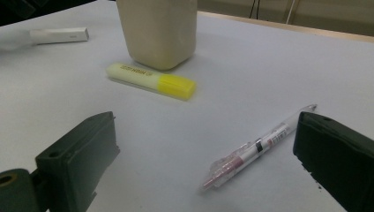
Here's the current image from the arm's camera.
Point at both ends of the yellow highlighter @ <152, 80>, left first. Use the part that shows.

<106, 67> and <194, 91>

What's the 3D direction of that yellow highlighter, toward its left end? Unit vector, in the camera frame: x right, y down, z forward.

(-0.91, -0.27, 0.32)

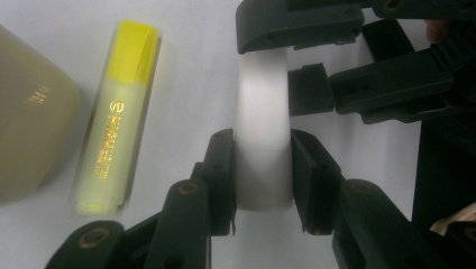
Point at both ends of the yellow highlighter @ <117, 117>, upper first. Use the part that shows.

<140, 21> and <95, 215>

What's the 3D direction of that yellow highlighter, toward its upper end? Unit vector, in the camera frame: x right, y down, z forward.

(0.15, -0.98, 0.16)

